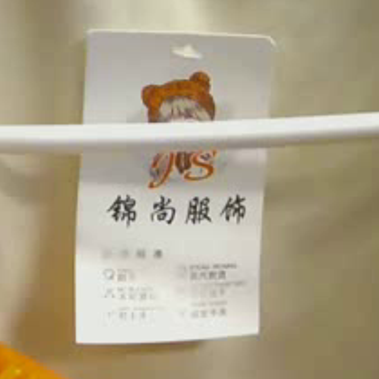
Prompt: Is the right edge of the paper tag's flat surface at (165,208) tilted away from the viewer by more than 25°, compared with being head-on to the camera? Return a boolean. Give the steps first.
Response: Normal (right, down, forward): x=0.27, y=0.08, z=-0.96
Result: false

